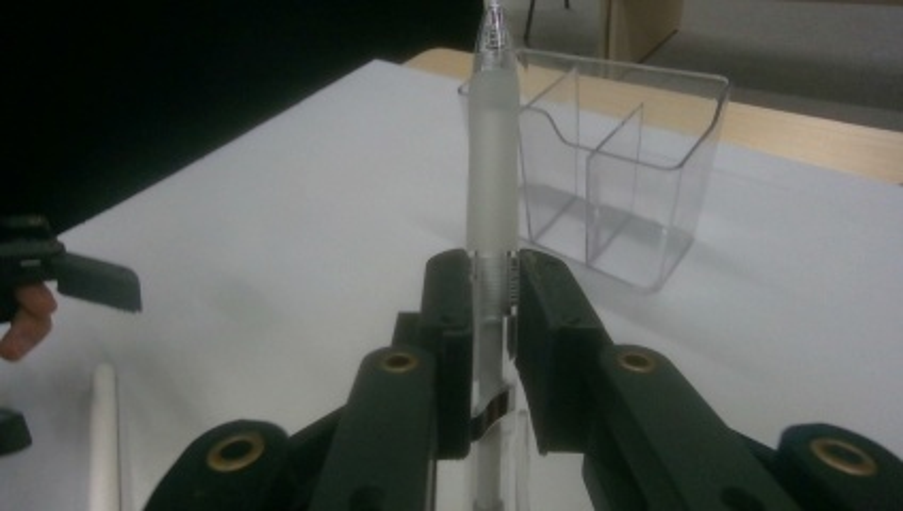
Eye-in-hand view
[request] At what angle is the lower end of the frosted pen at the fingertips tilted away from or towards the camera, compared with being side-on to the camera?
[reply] 0 deg
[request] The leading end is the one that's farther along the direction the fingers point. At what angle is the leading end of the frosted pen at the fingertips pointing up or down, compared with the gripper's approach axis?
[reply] 73 deg up
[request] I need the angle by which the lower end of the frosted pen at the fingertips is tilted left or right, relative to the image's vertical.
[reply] 2 deg left
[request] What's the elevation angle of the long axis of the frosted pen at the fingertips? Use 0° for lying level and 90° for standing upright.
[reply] 44 deg
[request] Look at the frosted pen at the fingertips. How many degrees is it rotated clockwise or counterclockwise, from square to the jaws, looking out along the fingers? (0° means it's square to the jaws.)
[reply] 1 deg clockwise
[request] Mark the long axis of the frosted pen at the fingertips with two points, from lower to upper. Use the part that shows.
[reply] 484,510 and 499,5
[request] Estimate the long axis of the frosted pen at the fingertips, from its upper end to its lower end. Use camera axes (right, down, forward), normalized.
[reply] x=-0.03, y=1.00, z=0.00
